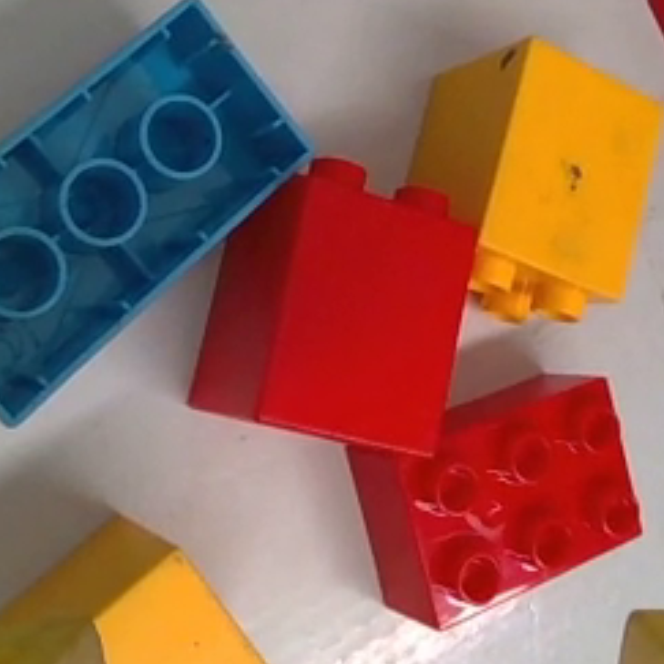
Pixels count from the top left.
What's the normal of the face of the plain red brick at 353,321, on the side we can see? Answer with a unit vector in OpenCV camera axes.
(0.43, -0.01, -0.90)
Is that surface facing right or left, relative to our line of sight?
right
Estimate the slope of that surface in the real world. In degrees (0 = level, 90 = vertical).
0 degrees
